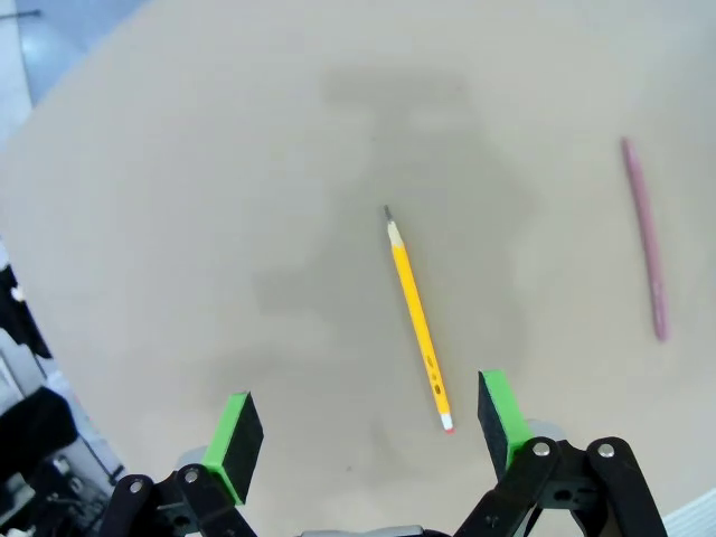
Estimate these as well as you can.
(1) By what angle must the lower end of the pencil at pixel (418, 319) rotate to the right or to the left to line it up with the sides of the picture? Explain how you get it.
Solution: Ends: lower (449, 432); upper (385, 205)
Result: turn it 16 degrees left
